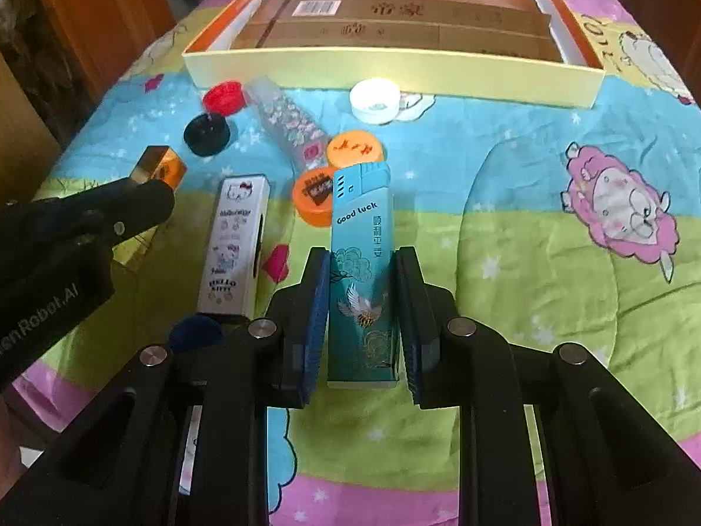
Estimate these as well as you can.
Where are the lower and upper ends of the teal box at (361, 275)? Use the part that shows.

(362, 387) and (360, 162)

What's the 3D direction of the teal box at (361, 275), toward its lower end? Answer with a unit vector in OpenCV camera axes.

(-0.01, 0.92, -0.39)

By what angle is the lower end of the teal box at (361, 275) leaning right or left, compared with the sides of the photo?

1 deg right.

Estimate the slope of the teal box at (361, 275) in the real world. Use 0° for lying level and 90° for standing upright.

3 deg.

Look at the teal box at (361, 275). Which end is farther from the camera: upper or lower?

The upper end.

